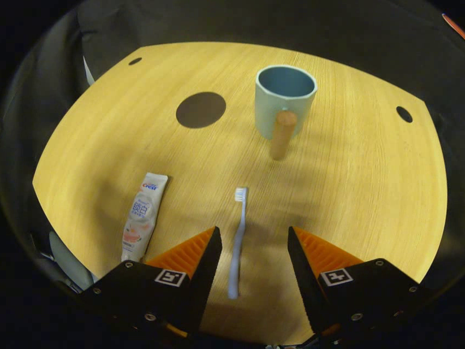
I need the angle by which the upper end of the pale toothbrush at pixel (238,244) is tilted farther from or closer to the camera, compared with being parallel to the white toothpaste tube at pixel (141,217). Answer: Closer to the camera by 1°.
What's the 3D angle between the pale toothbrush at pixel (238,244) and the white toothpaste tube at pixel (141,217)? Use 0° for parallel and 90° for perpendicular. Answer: 4°.
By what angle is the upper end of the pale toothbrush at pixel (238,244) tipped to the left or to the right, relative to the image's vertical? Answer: To the right by 8°.
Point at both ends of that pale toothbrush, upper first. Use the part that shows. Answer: (245,187) and (231,299)
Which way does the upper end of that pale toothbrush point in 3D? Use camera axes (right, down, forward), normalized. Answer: x=0.15, y=-0.93, z=0.34
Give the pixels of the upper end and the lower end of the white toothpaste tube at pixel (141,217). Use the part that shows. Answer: (158,172) and (131,263)
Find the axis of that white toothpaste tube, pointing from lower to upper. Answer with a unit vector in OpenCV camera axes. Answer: x=0.22, y=-0.91, z=0.35
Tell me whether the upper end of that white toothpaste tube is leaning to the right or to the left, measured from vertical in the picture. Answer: To the right.
